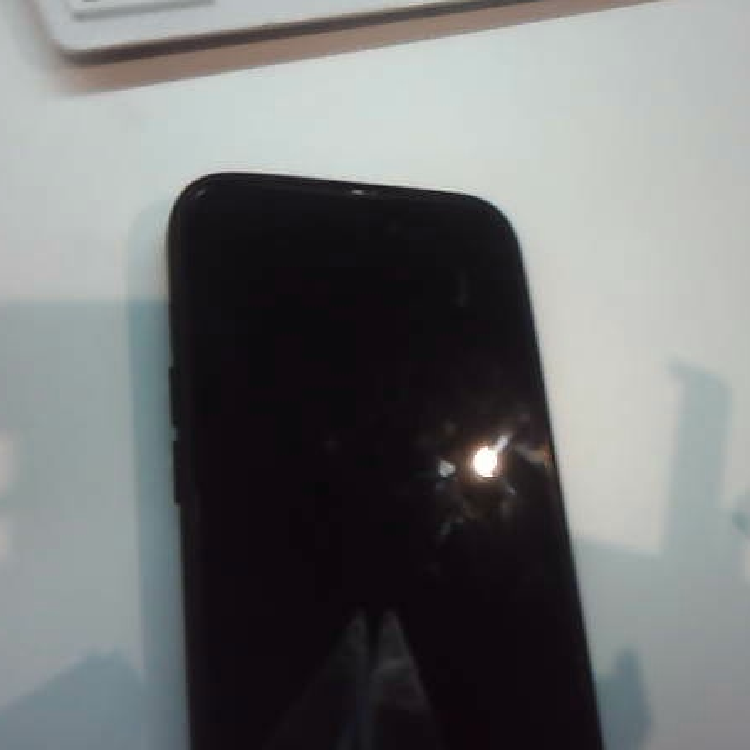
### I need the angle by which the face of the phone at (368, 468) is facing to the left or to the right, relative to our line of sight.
to the right by 21°

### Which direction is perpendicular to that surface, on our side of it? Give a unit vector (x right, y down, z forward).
[0.36, -0.22, -0.90]

